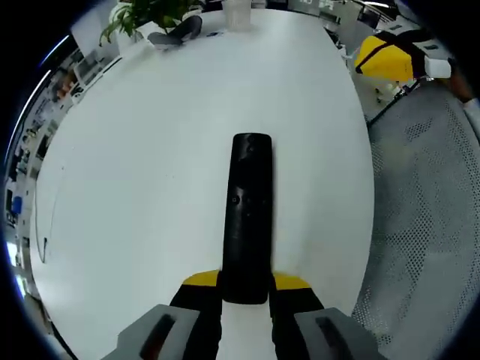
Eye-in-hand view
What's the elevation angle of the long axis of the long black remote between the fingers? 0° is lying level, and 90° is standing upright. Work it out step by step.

Ends: upper column 251, row 133; lower column 246, row 304
Axis, lower to upper (right, down, forward): x=0.05, y=-0.95, z=0.31
Up: x=-0.08, y=-0.36, z=-0.93
Result: 3 degrees

